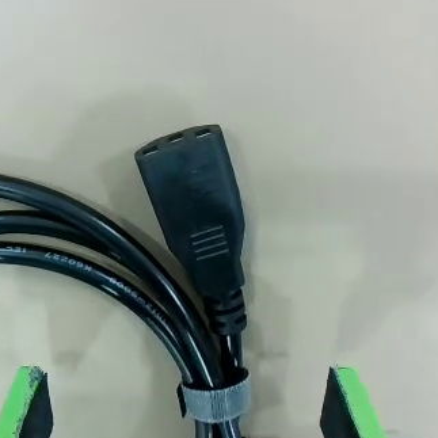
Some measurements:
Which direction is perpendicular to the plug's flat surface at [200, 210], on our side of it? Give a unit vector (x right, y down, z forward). [0.11, 0.31, -0.95]
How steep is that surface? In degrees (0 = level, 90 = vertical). 2°.
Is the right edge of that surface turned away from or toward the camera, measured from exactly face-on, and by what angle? Away by 4°.
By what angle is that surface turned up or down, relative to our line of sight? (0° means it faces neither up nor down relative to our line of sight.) Down by 17°.
